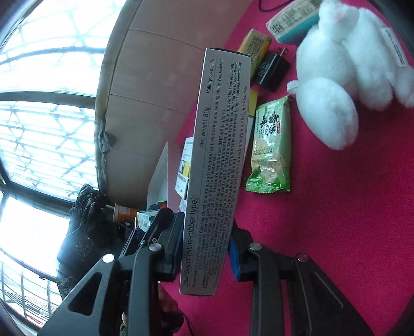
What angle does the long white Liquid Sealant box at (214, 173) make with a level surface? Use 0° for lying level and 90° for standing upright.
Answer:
8 degrees.
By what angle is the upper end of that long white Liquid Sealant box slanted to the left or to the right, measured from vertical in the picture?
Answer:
7 degrees to the right.
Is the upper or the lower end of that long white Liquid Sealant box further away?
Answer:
The lower end.
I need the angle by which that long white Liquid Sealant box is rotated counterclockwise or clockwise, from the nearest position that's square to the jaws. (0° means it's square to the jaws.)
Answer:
7 degrees clockwise.
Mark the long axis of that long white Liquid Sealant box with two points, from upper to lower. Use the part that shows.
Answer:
(228, 49) and (196, 296)
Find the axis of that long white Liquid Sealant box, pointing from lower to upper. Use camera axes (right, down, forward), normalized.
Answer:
x=0.12, y=-0.99, z=-0.10
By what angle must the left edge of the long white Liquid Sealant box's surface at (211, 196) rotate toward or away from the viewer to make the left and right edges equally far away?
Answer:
Turn it 6 degrees away from the viewer.
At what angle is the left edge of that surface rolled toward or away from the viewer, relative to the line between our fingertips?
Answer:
3 degrees toward the viewer.
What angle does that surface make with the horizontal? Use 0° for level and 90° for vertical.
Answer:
70 degrees.
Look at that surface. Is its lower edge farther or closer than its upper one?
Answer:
Farther.
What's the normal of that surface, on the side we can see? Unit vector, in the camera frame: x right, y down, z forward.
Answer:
x=0.07, y=0.11, z=-0.99
